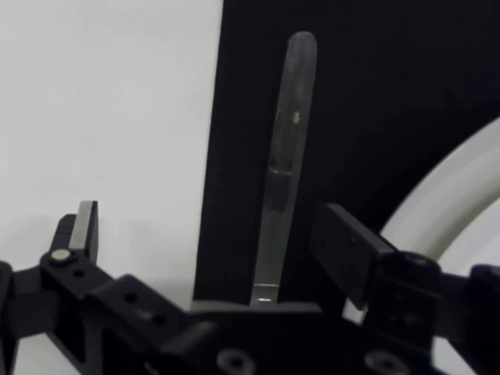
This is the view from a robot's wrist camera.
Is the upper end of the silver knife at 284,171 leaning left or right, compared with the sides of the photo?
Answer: Right.
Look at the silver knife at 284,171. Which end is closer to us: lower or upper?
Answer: Upper.
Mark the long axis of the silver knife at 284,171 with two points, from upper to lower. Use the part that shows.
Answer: 306,31 and 263,307
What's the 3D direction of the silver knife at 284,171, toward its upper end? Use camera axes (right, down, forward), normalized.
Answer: (0.13, -0.96, -0.26)
